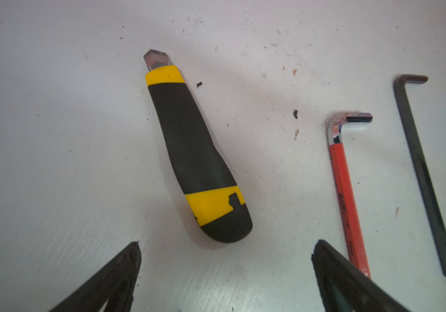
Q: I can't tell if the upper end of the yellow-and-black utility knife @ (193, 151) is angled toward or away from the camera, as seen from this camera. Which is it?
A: Away.
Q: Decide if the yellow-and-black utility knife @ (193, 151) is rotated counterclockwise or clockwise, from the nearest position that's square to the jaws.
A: Counterclockwise.
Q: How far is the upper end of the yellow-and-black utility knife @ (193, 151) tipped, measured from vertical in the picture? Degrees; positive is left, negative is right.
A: 23
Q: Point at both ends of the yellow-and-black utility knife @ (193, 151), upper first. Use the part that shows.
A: (151, 49) and (232, 244)
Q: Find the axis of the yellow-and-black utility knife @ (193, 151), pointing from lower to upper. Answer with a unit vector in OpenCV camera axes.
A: [-0.42, -0.89, 0.17]
